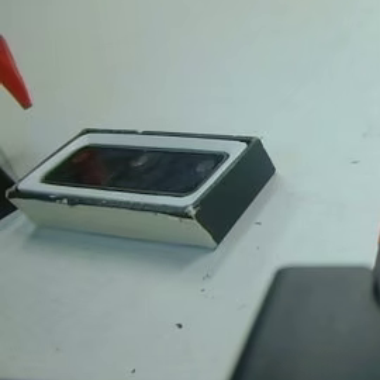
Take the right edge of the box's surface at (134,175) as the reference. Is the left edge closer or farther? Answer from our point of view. Farther
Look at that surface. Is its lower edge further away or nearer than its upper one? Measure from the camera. Nearer
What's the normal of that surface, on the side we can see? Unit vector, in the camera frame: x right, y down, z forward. (-0.47, -0.70, -0.53)
